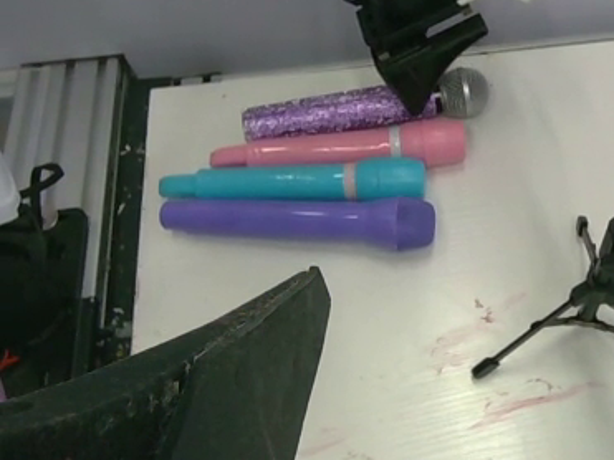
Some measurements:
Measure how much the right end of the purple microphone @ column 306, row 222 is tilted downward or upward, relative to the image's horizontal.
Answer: 2 degrees down.
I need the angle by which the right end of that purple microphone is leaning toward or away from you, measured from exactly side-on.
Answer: 19 degrees toward.
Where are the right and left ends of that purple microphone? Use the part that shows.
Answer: column 434, row 227 and column 160, row 216
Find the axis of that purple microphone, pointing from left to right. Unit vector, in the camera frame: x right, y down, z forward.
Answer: [0.95, 0.05, -0.32]
